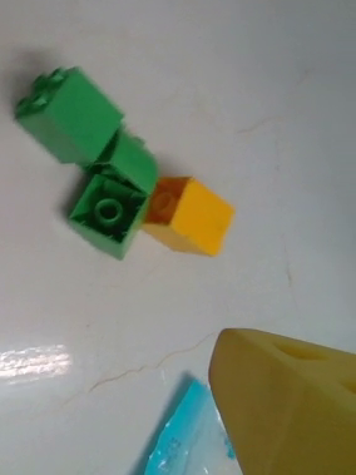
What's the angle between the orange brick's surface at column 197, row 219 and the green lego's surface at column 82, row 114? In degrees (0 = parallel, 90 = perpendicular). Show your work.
Normal (right, down, forward): x=0.70, y=0.09, z=-0.71
Other normal: x=0.69, y=0.08, z=-0.72
Result: 1°
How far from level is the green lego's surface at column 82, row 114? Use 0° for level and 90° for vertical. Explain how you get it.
Normal (right, down, forward): x=0.69, y=0.08, z=-0.72
Up: x=0.70, y=0.08, z=-0.71
Result: 1°
